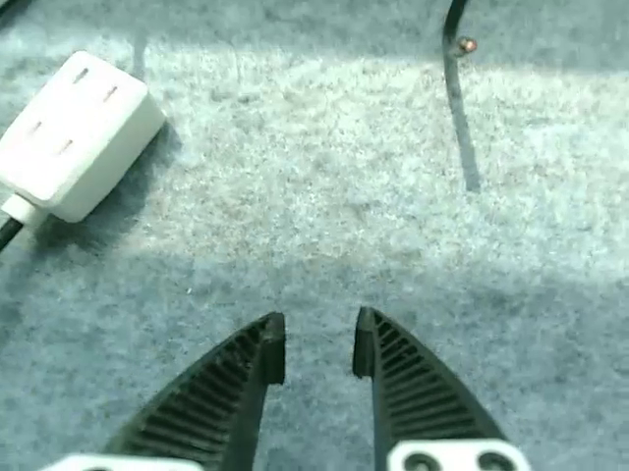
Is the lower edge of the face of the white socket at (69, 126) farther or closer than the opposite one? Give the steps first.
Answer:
Normal (right, down, forward): x=-0.02, y=-0.26, z=-0.97
Result: closer
